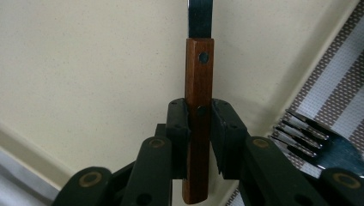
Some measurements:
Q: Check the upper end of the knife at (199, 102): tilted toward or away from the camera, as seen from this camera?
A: Toward
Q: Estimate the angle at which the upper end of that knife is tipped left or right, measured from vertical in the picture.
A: Right by 1 deg
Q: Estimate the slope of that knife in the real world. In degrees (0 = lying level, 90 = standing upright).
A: 5 deg
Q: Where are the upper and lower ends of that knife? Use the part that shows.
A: (201, 0) and (198, 204)
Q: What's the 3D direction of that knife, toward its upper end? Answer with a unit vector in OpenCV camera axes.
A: (0.00, -0.98, -0.18)
